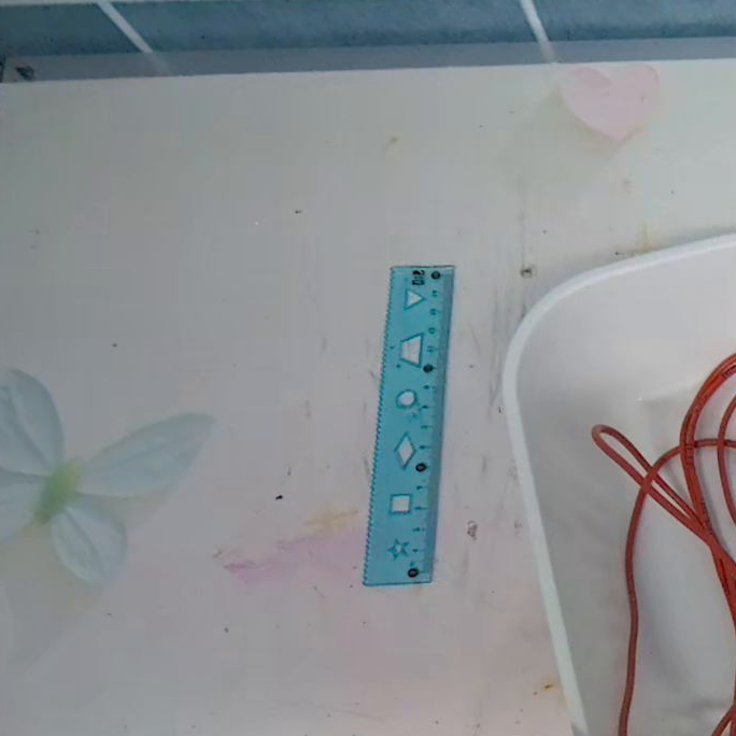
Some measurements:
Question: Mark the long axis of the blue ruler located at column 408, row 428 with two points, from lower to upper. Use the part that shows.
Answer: column 398, row 589 and column 419, row 255

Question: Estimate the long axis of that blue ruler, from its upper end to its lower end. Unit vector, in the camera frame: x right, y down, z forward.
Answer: (-0.15, 0.84, -0.52)

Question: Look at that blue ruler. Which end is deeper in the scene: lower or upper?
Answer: upper

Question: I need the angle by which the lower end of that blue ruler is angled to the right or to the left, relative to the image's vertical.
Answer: left by 3°

